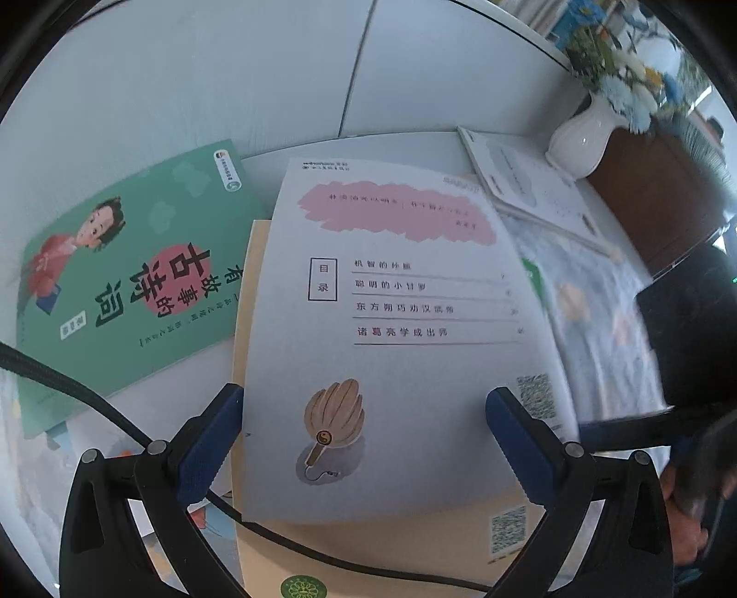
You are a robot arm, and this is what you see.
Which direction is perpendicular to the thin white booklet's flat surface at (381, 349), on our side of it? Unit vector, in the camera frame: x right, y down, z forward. [0.17, -0.48, -0.86]
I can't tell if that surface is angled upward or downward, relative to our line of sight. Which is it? Upward.
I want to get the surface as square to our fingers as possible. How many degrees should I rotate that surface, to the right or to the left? Turn it 11° to the left.
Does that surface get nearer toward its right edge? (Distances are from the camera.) No.
